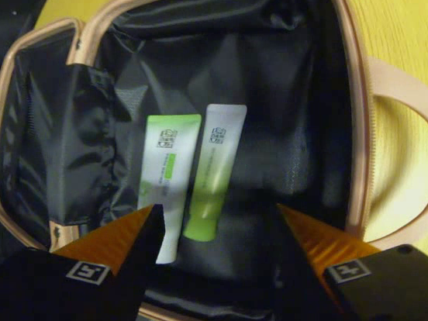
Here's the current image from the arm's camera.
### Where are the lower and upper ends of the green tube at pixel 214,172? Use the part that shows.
197,240 and 230,102

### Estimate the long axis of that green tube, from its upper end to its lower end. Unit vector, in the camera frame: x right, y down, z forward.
[-0.20, 0.97, 0.14]

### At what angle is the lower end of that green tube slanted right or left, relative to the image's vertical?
13° left

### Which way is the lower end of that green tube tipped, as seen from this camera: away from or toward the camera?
away

